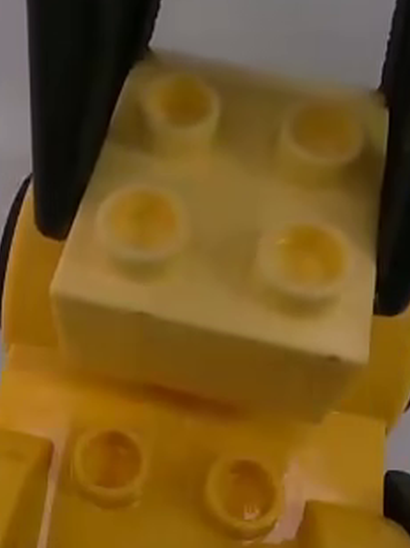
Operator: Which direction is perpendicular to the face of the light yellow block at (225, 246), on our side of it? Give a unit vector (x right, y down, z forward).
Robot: x=0.12, y=-0.44, z=-0.89
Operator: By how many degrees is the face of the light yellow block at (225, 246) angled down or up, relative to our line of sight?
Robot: 29° up
